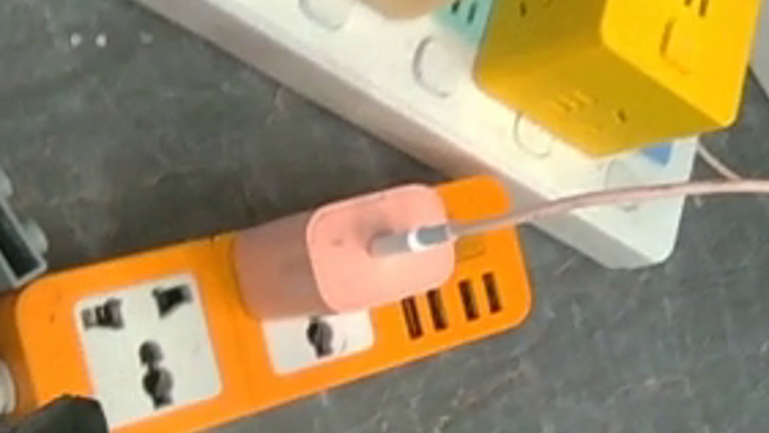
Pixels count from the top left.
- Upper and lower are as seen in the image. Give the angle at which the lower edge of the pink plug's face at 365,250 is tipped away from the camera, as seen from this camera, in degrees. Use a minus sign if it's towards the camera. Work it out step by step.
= Normal (right, down, forward): (0.53, -0.13, -0.84)
Result: -7
